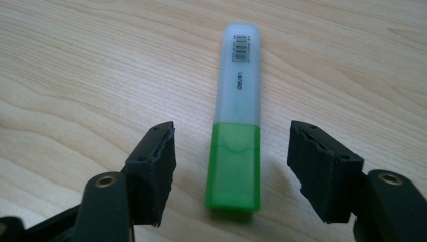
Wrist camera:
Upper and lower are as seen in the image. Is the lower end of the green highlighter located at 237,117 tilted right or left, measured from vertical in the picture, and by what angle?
2 deg left
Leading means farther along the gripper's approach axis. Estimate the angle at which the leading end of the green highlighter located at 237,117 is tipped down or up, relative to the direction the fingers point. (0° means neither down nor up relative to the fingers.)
45 deg up
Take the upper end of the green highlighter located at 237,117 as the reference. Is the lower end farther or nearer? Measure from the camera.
Nearer
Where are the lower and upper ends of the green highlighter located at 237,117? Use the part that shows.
233,209 and 240,24
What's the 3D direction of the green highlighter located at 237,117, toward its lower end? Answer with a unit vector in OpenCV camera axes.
[-0.08, 0.88, -0.46]
